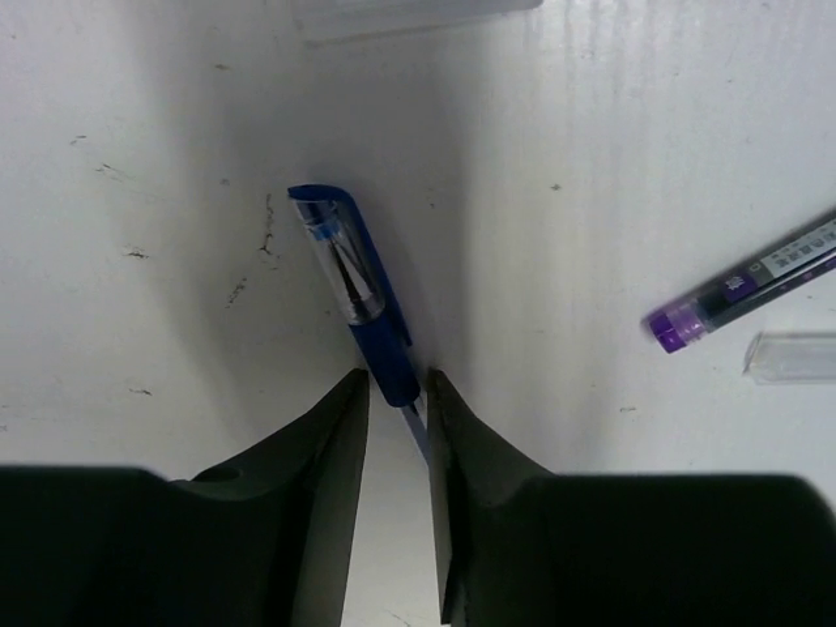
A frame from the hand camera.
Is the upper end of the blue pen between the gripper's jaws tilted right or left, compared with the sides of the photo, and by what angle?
23 degrees left
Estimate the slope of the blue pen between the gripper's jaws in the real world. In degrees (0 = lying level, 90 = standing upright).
1 degree
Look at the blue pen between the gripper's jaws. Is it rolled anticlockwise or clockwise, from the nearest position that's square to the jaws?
anticlockwise
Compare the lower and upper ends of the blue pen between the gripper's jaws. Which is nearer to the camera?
the upper end
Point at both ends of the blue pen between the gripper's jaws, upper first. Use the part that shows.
(311, 178) and (431, 455)
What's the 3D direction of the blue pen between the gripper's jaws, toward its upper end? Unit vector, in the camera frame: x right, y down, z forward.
[-0.28, -0.77, -0.57]
